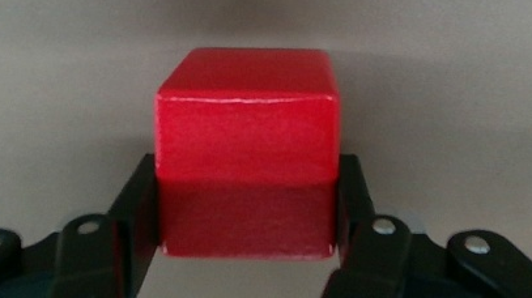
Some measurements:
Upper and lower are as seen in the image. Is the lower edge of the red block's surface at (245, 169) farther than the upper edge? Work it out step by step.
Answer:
Normal (right, down, forward): x=-0.03, y=0.40, z=-0.92
Result: yes
